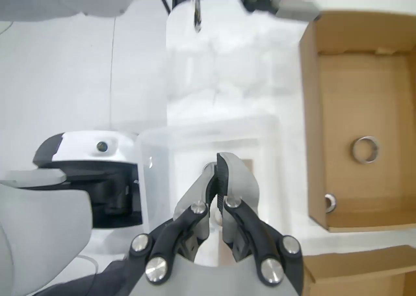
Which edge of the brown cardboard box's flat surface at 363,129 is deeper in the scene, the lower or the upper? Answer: upper
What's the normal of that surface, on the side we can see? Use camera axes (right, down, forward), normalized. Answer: x=-0.18, y=-0.10, z=-0.98
